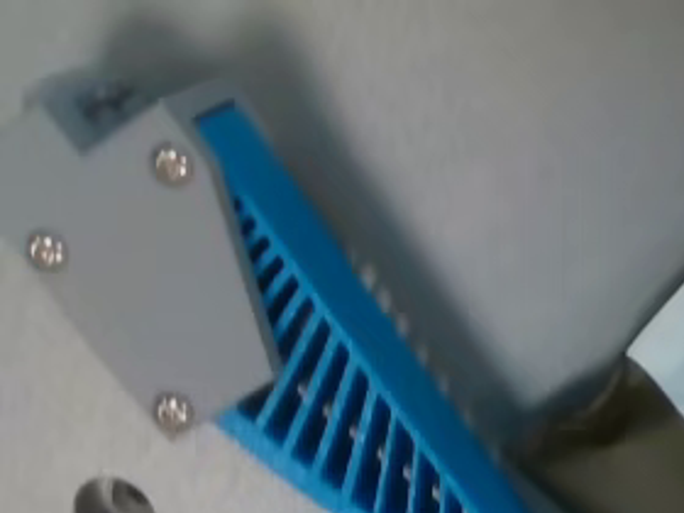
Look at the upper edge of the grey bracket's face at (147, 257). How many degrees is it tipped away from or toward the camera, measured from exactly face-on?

14° toward

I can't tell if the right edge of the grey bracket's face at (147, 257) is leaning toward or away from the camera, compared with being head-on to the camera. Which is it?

Toward

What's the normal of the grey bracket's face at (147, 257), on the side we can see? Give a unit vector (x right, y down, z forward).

[-0.23, 0.22, -0.95]

